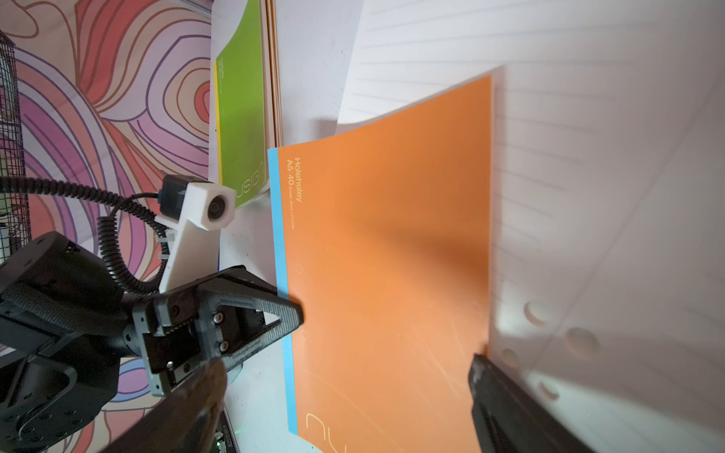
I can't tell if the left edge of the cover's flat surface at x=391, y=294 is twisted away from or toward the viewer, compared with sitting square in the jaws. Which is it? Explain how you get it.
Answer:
Normal (right, down, forward): [-0.70, 0.02, -0.71]
Line between the fingertips: [1.00, 0.01, 0.03]
Result: away from the viewer
